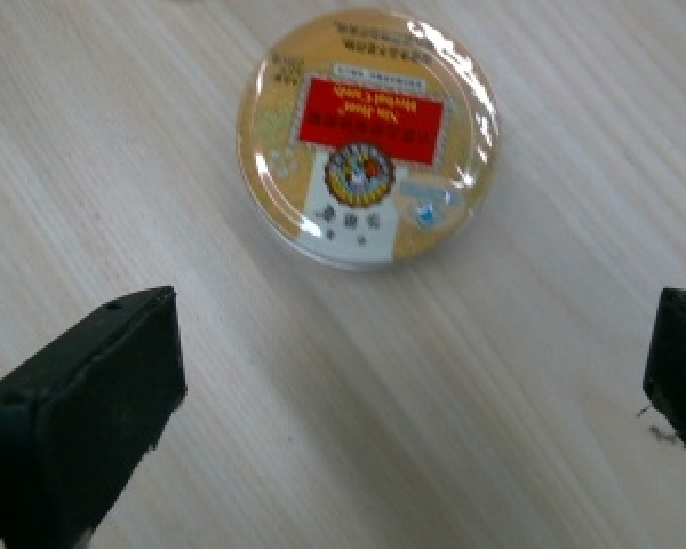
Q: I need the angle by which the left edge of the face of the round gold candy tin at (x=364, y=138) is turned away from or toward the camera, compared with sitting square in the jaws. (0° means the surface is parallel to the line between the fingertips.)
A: 0 deg.
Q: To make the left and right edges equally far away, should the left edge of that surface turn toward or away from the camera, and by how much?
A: 0 deg.
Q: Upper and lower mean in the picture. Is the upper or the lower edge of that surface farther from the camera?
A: Upper.
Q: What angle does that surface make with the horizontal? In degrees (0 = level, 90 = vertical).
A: 1 deg.
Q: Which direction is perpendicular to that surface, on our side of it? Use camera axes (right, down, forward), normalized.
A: (-0.04, -0.07, -1.00)
